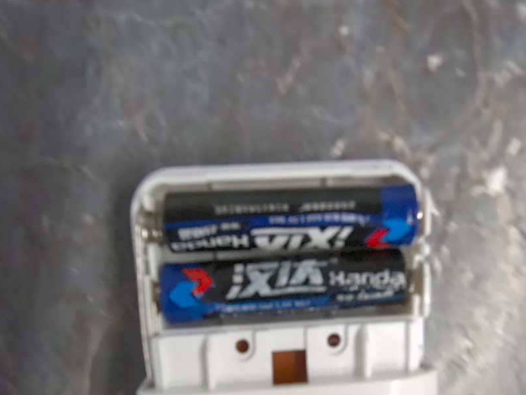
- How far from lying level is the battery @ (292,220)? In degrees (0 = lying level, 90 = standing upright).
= 3 degrees.
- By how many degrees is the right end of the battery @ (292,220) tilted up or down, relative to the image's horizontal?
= 1 degree up.
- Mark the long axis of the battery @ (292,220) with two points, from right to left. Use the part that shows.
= (421,218) and (162,221)
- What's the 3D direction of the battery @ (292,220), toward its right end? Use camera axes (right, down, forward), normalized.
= [1.00, -0.02, 0.04]
